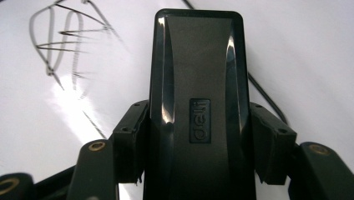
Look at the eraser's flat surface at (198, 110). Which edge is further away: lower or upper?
Upper.
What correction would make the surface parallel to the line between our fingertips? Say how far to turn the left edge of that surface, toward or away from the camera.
Turn it 1° toward the camera.
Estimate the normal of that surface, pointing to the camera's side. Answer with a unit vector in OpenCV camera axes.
x=-0.02, y=-0.21, z=-0.98
